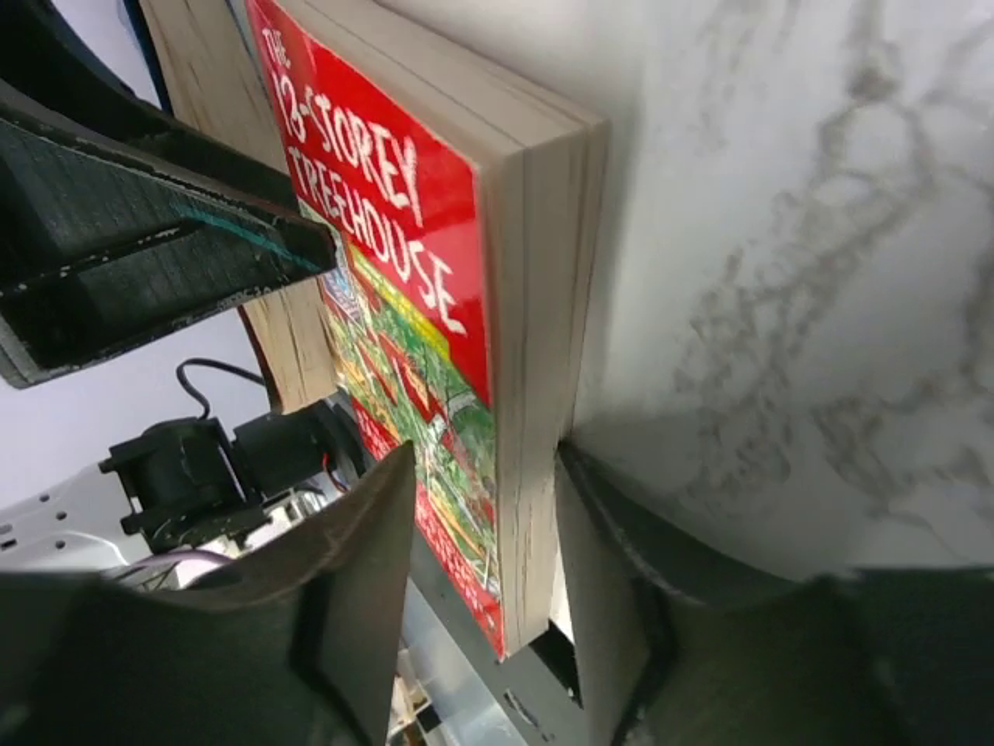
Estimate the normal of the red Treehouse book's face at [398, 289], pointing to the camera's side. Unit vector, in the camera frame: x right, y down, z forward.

(-0.84, 0.40, -0.37)

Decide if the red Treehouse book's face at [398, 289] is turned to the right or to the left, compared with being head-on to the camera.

to the left

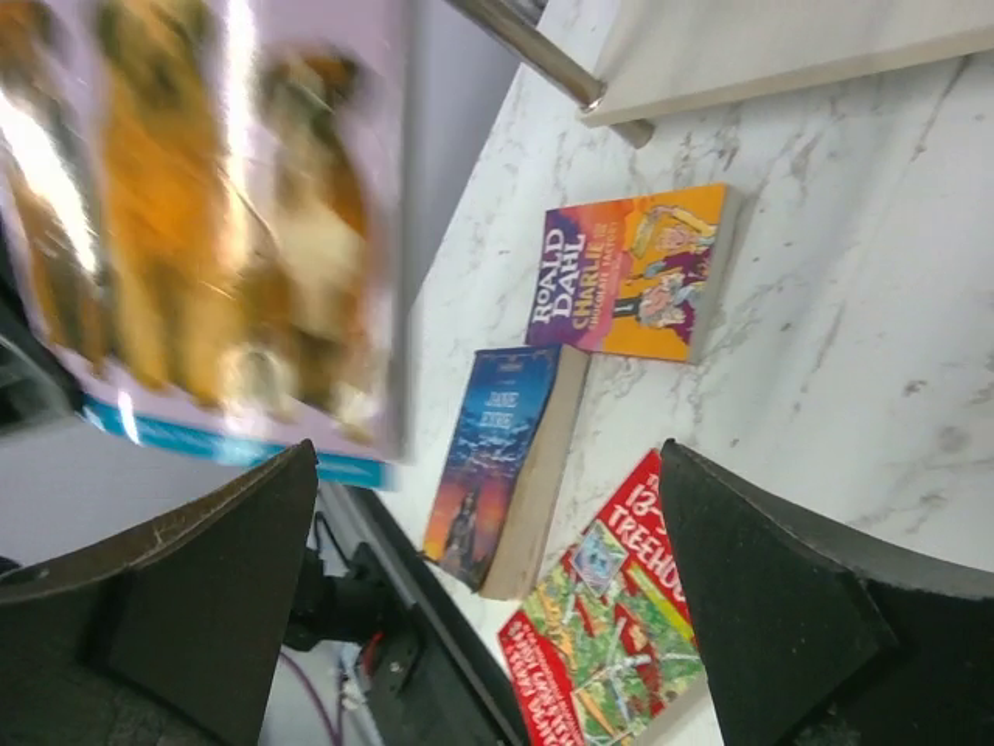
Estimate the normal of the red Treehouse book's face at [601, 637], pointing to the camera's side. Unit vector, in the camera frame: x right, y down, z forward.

(-0.80, -0.34, -0.50)

